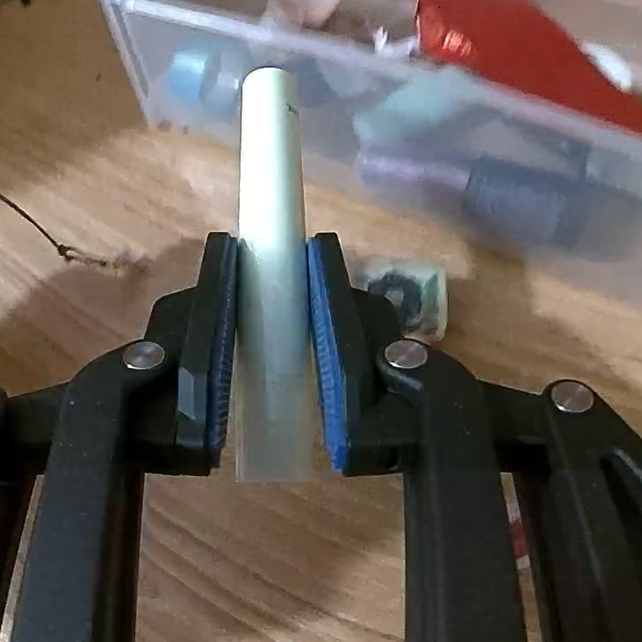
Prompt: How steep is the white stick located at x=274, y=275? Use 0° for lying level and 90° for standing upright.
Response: 9 degrees

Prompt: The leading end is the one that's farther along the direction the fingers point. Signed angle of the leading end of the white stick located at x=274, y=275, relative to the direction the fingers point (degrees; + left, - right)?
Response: 1

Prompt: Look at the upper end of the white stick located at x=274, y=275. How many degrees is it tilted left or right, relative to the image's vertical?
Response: 1 degree left

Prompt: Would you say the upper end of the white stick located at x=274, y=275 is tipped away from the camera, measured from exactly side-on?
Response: yes

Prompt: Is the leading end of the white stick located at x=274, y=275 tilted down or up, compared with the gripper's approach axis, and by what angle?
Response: 36 degrees up

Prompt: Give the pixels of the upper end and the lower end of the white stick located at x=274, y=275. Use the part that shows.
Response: x=270, y=68 and x=277, y=481

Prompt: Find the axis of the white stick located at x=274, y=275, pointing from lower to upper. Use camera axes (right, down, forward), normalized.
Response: (-0.06, -0.95, 0.30)

